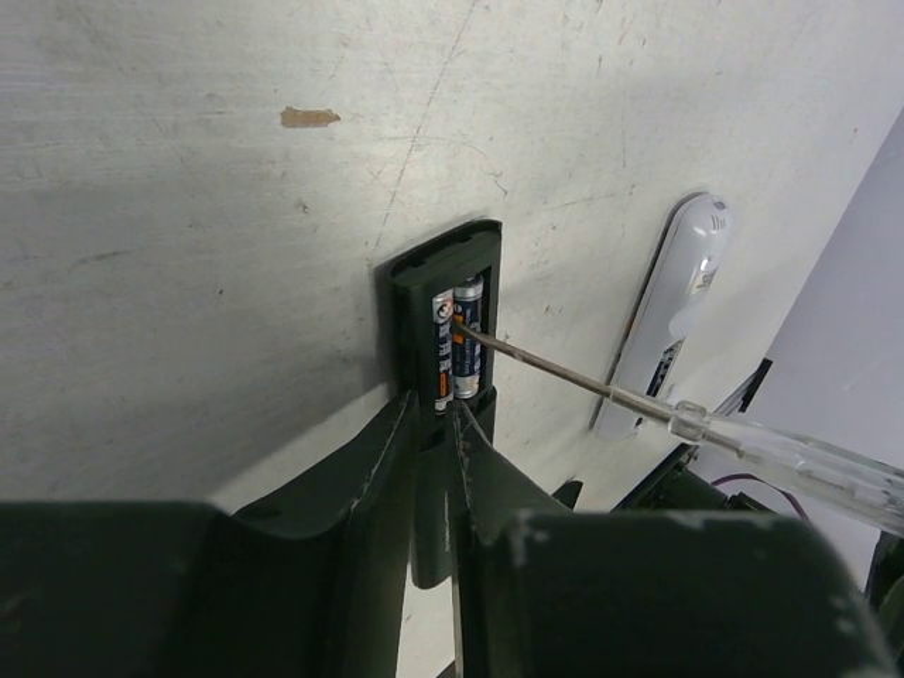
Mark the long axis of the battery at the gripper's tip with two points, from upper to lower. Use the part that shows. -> (441,290) and (446,413)
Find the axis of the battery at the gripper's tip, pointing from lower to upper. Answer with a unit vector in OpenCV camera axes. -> x=-0.02, y=-0.78, z=-0.63
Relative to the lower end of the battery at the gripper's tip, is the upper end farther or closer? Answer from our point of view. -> Closer
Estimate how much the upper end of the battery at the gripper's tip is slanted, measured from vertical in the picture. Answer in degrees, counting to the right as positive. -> -2
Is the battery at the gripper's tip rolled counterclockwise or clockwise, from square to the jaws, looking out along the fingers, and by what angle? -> 1 degree CCW
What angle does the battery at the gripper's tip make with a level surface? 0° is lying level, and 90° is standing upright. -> 3 degrees
